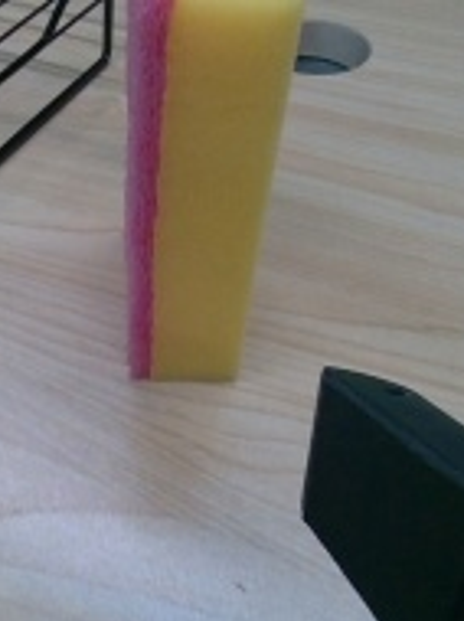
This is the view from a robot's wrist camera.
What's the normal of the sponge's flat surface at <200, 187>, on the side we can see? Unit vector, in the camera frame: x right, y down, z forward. x=0.06, y=0.73, z=-0.69
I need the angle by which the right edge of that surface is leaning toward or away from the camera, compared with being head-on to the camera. 3 degrees away.
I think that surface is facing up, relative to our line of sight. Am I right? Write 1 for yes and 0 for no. 0
